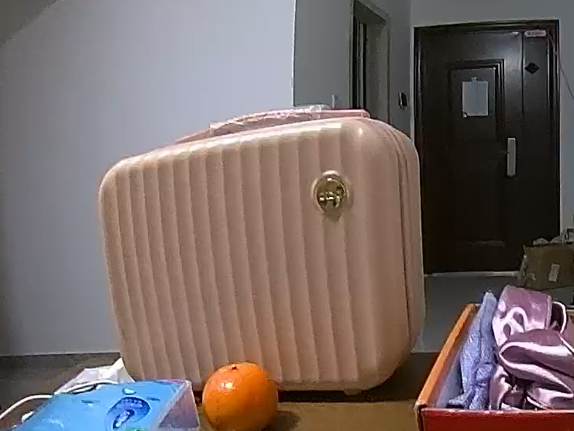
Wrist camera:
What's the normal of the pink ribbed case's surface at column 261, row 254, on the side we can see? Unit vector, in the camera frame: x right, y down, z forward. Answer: [-0.40, 0.09, -0.91]
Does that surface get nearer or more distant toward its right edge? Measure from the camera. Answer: nearer
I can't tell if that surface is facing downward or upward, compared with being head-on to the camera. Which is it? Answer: down
